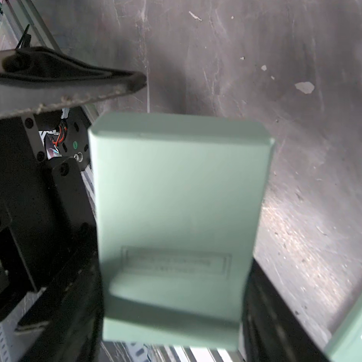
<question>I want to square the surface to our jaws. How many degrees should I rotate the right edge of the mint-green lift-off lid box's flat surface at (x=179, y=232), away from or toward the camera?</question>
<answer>Turn it away from the camera by 3°.</answer>
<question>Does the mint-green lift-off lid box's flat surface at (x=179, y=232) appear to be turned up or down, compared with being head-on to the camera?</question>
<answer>Down.</answer>
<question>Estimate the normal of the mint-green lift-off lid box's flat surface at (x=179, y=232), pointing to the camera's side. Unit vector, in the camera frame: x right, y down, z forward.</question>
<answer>x=0.00, y=0.49, z=-0.87</answer>
